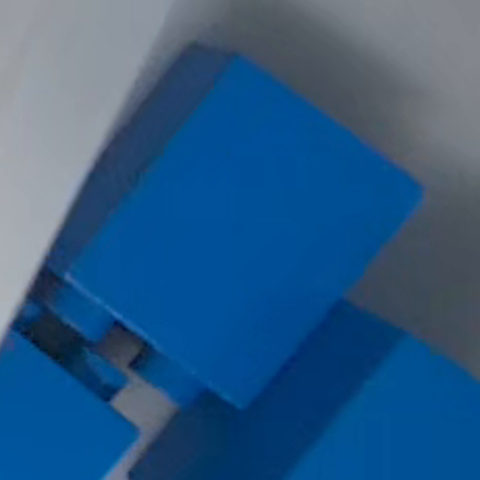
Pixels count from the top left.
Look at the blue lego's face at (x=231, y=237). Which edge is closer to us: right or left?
the left edge
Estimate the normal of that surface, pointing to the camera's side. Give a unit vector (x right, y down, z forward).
[0.39, 0.16, -0.91]
